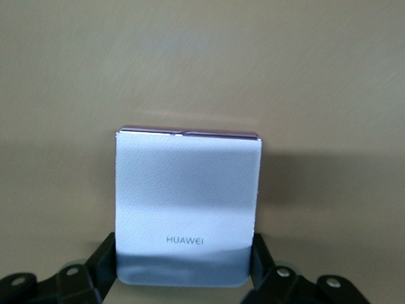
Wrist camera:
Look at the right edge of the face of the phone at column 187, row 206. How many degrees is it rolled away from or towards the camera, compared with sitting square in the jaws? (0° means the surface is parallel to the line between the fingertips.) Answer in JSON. {"direction": "none", "degrees": 0}
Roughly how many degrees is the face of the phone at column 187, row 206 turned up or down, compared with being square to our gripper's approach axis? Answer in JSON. {"direction": "down", "degrees": 1}
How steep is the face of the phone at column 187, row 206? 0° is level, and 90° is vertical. 2 degrees
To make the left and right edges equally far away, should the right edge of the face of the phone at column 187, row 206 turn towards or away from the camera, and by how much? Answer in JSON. {"turn": "away", "degrees": 4}
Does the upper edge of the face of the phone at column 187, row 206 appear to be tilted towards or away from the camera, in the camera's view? Towards
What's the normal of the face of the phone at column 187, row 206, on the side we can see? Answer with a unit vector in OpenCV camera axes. [0.00, 0.14, -0.99]
